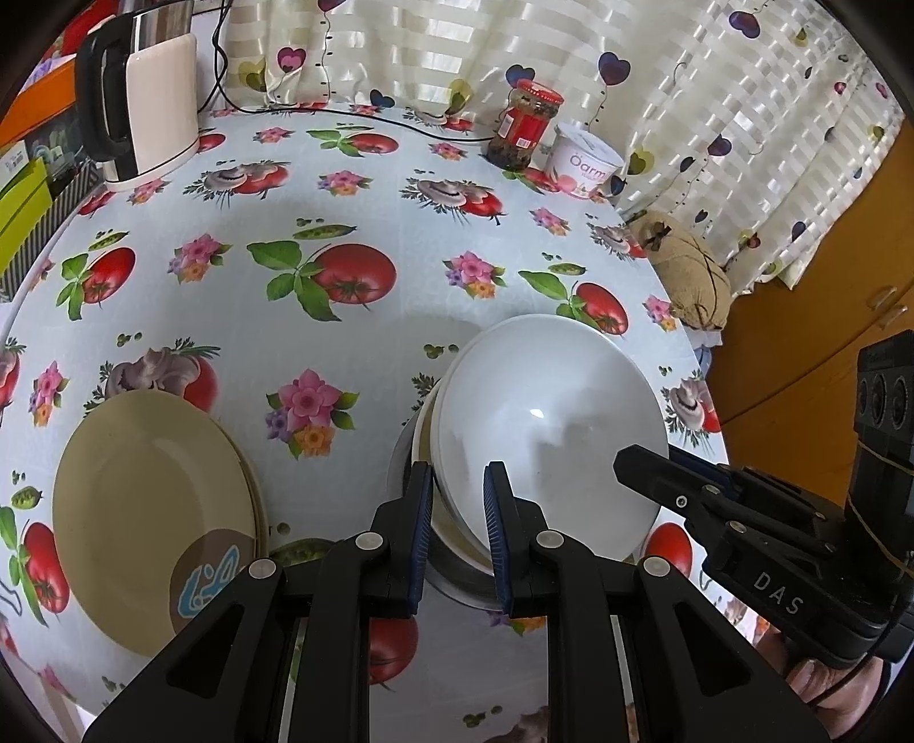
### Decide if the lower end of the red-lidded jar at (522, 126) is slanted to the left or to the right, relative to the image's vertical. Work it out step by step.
Ends: lower (501, 168); upper (544, 85)
Result: to the left

